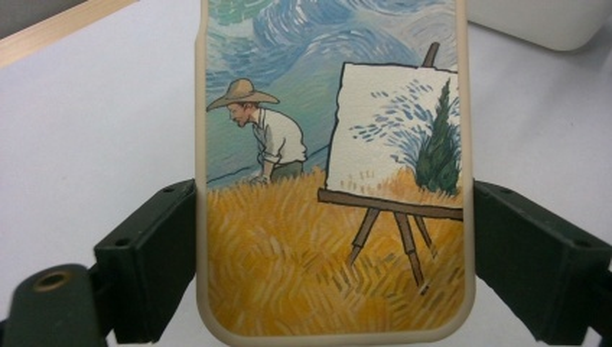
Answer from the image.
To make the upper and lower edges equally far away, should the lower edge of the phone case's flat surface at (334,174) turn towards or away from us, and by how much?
Turn it 2 degrees away from us.
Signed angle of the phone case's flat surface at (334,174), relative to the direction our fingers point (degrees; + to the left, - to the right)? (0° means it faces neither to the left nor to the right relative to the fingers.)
-1
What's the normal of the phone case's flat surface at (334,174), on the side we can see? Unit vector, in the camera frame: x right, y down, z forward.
x=0.01, y=-0.04, z=-1.00
